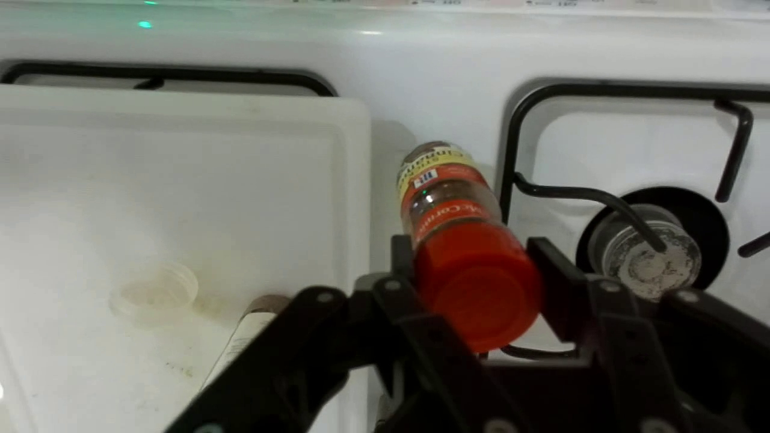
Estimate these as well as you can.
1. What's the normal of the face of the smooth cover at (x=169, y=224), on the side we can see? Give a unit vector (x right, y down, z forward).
x=-0.08, y=0.39, z=-0.92
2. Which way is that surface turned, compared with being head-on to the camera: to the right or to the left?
Left
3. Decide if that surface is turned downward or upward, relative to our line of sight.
Down
